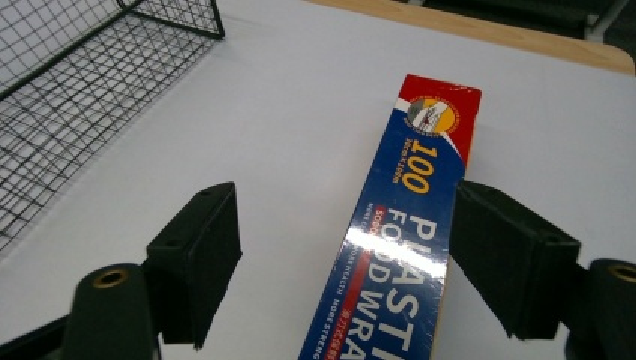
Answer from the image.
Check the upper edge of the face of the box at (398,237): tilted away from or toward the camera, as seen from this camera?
away
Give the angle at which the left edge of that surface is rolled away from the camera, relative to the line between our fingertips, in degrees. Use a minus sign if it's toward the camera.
4
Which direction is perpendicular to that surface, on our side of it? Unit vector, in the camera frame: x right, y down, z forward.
[-0.06, -0.56, -0.83]
